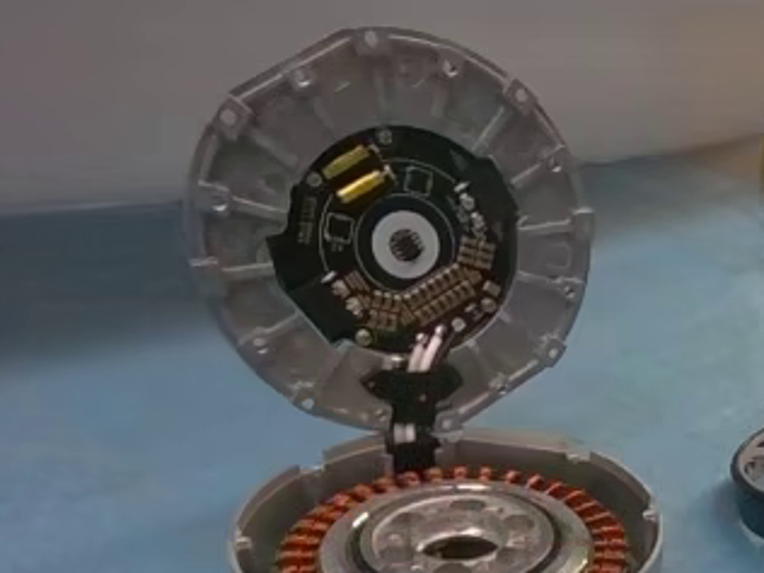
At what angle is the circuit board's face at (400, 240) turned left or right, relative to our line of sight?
right by 11°

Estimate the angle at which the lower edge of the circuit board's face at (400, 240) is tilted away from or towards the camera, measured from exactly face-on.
away by 12°

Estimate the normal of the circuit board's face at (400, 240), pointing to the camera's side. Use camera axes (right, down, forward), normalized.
x=0.17, y=0.25, z=-0.95

